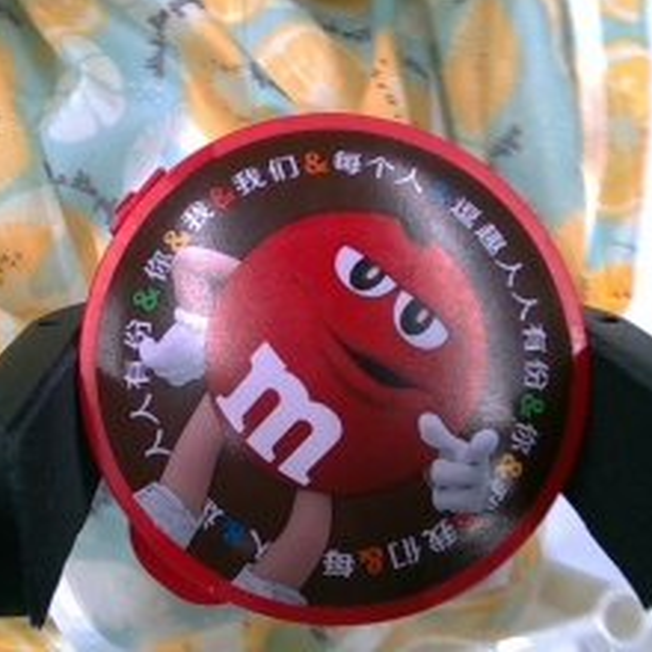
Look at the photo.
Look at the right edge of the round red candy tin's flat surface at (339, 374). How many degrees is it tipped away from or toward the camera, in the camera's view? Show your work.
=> Normal (right, down, forward): [0.11, 0.05, -0.99]
Result: 7° away
